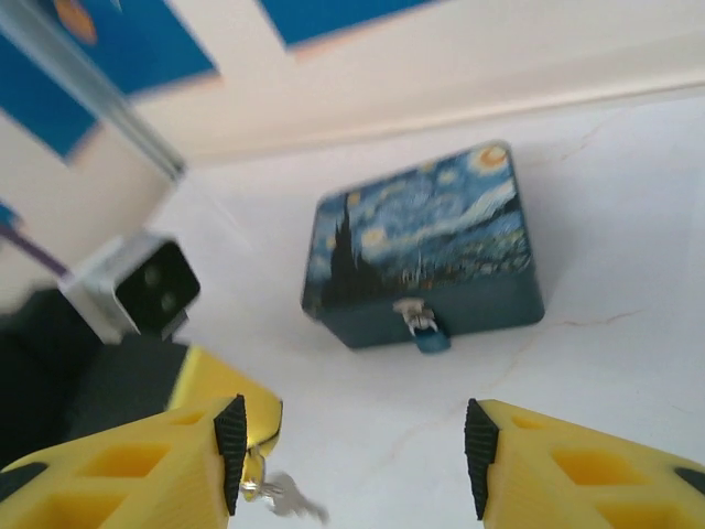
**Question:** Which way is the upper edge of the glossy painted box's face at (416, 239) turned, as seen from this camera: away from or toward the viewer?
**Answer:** Away from the viewer

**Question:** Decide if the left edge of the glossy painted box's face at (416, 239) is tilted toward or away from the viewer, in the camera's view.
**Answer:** Away from the viewer

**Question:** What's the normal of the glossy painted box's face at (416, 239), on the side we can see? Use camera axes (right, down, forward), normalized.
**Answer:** [-0.46, -0.55, -0.70]

